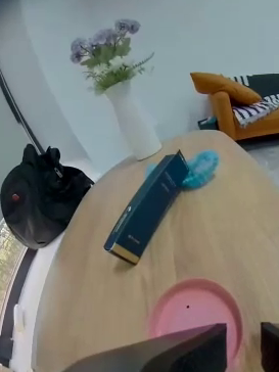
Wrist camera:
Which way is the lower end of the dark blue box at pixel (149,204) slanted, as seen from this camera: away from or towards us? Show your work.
Ends: lower (119,257); upper (185,155)
Axis, upper to lower (right, down, forward): [-0.53, 0.70, -0.48]
Result: towards us
